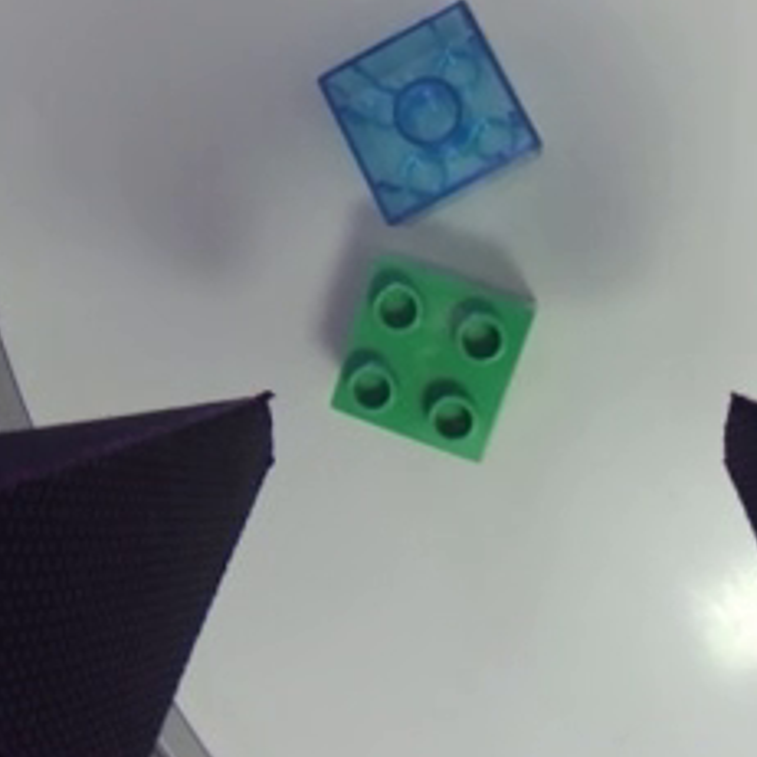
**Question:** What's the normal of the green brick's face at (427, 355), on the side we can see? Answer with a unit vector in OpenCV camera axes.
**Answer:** x=-0.21, y=0.21, z=-0.95

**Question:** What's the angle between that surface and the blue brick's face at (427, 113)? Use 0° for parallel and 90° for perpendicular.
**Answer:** 4°

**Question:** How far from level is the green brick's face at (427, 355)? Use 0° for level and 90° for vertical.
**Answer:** 1°

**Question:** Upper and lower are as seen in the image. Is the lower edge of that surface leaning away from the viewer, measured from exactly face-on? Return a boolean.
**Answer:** True

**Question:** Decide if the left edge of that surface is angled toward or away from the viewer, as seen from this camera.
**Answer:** Away from the viewer

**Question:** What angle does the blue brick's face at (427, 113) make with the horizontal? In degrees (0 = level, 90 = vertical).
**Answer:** 5°

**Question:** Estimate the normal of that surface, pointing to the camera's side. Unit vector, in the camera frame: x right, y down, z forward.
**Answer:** x=-0.15, y=0.25, z=-0.96

